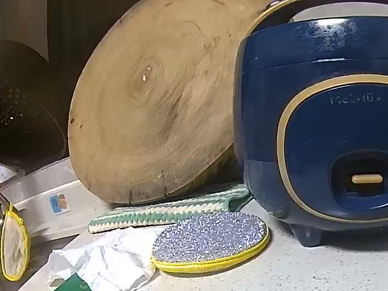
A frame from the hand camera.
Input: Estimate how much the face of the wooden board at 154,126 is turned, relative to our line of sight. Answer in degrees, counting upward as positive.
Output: 7
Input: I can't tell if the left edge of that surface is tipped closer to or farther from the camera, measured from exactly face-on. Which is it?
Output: Farther
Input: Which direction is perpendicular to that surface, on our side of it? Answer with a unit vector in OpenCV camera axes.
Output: [-0.59, -0.05, -0.80]
